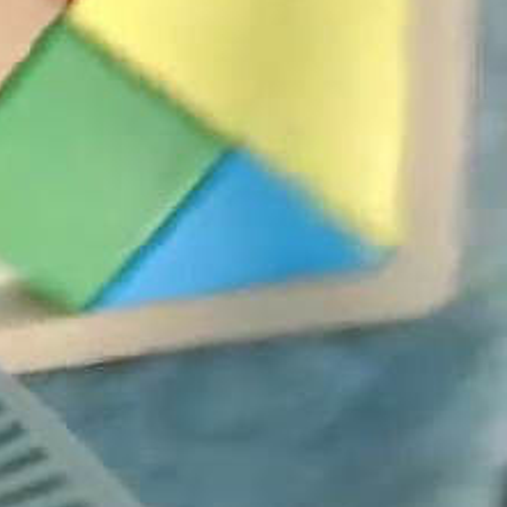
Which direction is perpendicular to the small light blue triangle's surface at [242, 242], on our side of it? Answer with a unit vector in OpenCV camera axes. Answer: (0.40, 0.43, -0.81)
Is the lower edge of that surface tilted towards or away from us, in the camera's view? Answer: away
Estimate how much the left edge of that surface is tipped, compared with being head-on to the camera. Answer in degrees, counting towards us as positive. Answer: 26
